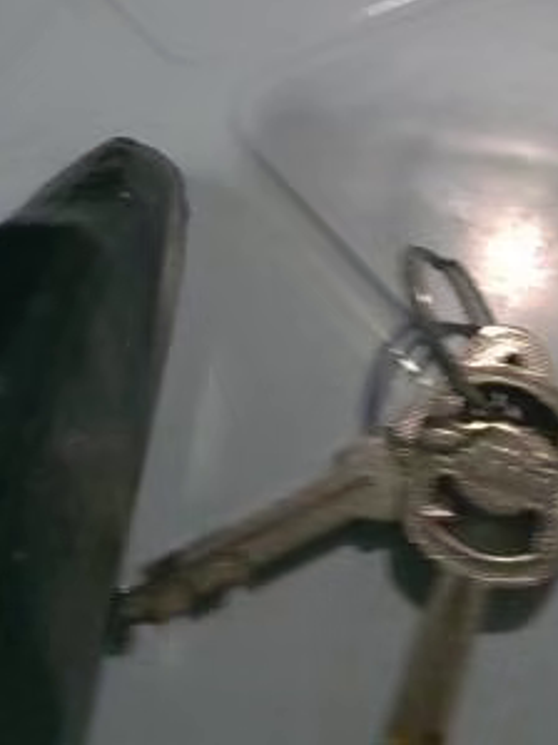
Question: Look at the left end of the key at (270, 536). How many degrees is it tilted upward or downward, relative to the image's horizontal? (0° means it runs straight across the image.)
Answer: 29° downward

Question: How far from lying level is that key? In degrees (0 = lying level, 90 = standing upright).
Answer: 3°

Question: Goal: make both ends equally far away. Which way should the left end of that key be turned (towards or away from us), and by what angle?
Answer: turn it 5° away from us

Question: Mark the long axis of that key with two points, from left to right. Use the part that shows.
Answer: (119, 619) and (411, 459)

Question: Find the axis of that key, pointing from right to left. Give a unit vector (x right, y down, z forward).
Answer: (-0.89, 0.43, -0.15)

